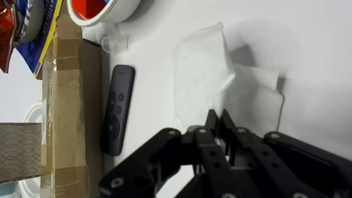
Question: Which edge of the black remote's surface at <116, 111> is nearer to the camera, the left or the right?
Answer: Right

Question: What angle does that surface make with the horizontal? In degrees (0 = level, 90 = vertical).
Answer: 1 degree

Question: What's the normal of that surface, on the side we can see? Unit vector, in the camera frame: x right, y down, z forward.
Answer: x=-0.59, y=-0.09, z=-0.81

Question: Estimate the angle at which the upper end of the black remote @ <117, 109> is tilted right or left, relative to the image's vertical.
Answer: Right by 9 degrees

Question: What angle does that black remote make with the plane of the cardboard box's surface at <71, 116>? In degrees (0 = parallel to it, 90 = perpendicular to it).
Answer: 12 degrees

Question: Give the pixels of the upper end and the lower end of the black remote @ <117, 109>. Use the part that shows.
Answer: <124, 64> and <109, 155>

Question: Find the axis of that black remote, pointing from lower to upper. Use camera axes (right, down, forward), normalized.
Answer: x=0.16, y=-0.99, z=0.00

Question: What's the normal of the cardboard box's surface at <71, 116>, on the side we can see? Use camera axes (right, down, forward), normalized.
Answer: x=0.13, y=-0.18, z=-0.97

